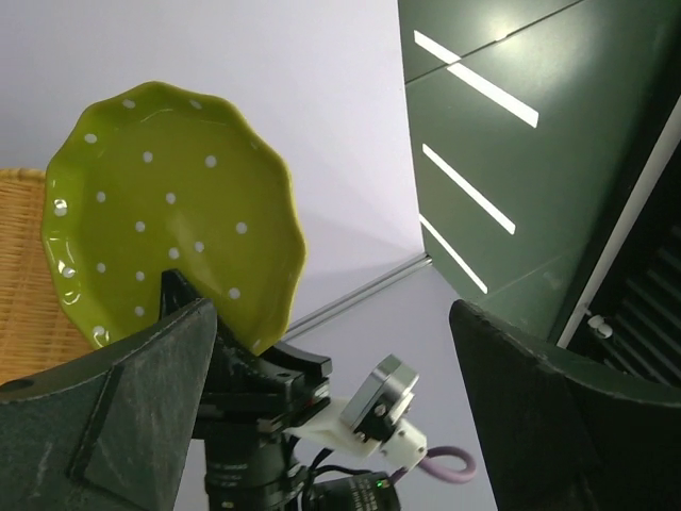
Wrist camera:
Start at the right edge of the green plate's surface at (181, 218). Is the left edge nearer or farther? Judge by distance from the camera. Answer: farther
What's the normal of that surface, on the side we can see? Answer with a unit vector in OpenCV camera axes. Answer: [-0.28, 0.06, -0.96]
